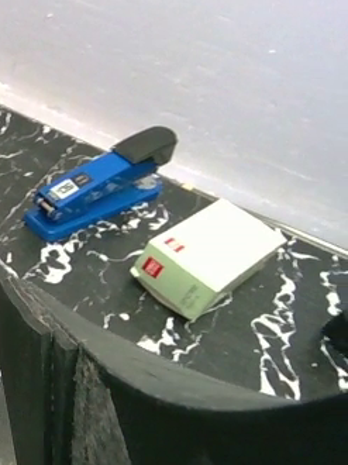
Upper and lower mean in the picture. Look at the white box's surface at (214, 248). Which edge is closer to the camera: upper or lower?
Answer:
The lower edge
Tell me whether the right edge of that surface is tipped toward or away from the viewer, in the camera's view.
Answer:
Away
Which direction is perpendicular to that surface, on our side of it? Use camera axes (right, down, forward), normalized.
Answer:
(0.44, -0.71, -0.55)
